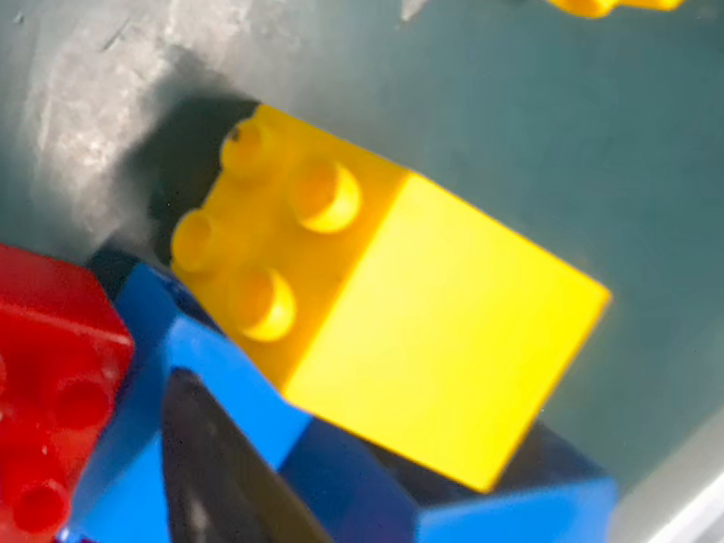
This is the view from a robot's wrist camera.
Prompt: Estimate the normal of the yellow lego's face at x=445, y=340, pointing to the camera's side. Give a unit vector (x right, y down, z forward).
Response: x=0.60, y=0.45, z=-0.66

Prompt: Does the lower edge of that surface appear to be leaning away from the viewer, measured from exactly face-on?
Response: Yes.

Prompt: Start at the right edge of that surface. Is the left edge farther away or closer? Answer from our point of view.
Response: Closer.

